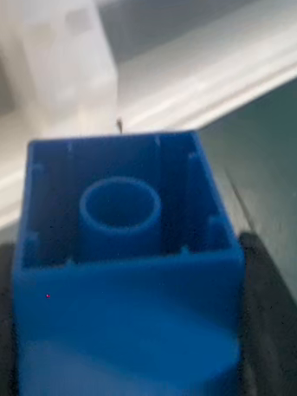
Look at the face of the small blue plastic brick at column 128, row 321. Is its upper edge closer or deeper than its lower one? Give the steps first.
Normal (right, down, forward): (0.12, 0.49, -0.86)
Result: closer
